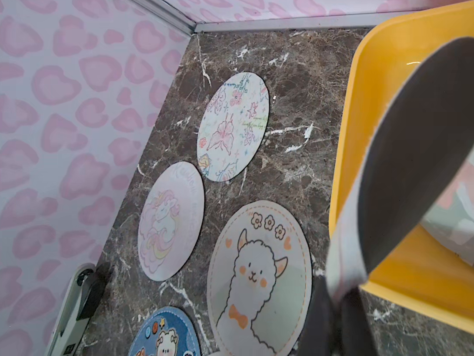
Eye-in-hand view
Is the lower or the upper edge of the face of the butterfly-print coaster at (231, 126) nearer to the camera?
The lower edge.
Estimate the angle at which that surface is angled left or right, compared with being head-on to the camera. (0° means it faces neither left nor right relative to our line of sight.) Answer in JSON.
{"direction": "left", "degrees": 50}
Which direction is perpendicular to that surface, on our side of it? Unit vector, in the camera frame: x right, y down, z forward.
(-0.73, -0.18, -0.66)
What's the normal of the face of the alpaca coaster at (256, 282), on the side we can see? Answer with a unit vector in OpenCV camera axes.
(-0.73, -0.17, -0.67)
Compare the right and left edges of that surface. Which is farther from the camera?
The left edge.
